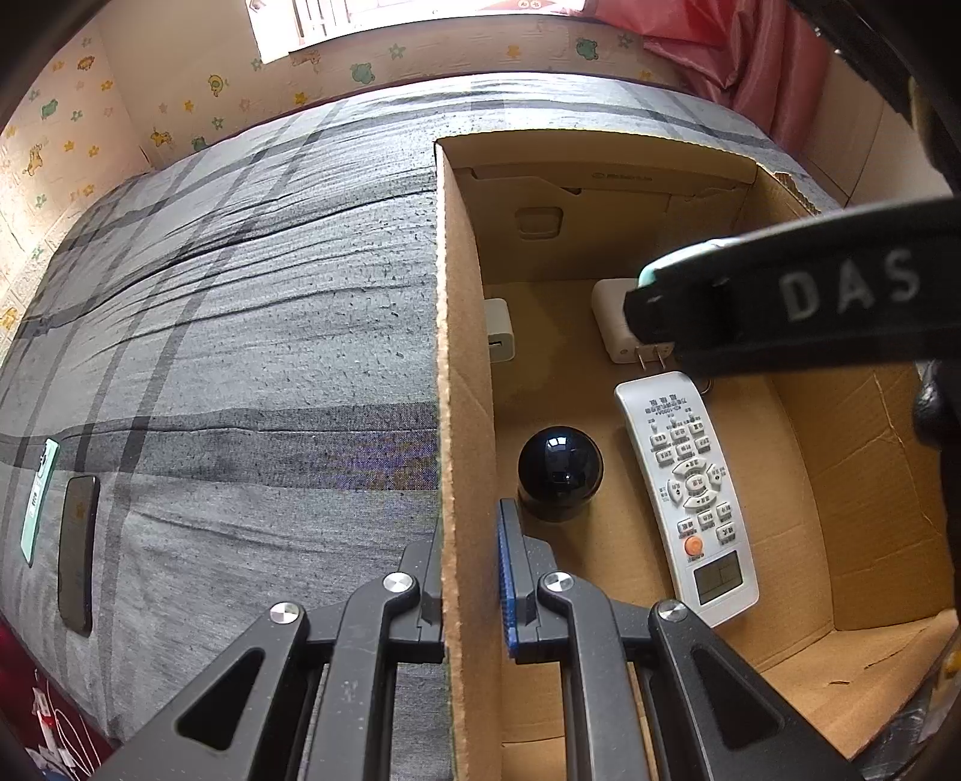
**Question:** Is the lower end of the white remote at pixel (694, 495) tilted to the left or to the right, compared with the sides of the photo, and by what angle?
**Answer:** to the right by 16 degrees

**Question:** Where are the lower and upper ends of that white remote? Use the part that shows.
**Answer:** (722, 623) and (650, 370)

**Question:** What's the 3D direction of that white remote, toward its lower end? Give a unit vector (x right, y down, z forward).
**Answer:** x=0.21, y=0.88, z=-0.42

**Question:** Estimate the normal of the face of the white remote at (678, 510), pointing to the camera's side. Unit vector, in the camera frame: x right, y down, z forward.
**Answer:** x=-0.06, y=-0.43, z=-0.90

